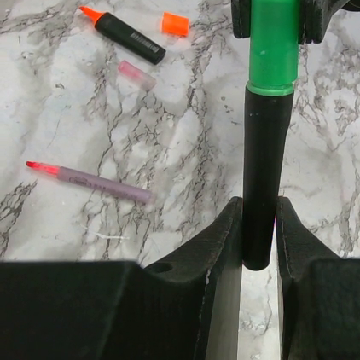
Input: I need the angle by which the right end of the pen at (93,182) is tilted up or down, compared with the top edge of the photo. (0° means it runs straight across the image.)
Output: 16° down
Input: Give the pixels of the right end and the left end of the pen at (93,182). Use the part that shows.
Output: (151,198) and (25,163)
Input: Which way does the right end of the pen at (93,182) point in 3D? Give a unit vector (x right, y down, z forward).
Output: x=0.95, y=0.30, z=0.02
